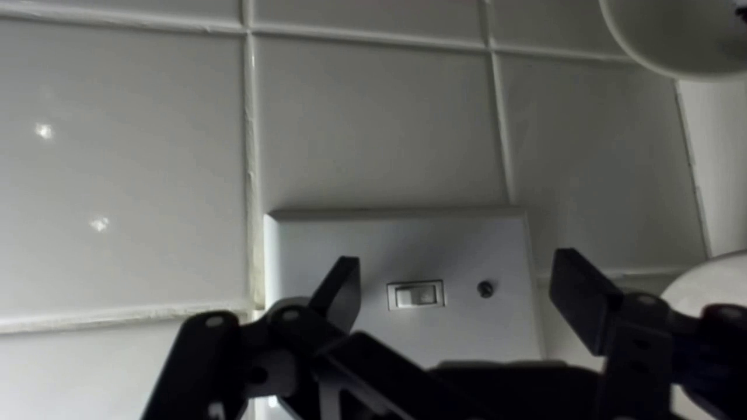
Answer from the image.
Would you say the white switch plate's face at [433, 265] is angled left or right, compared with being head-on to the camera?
right
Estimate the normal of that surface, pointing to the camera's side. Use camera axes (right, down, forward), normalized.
(0.28, -0.18, -0.94)
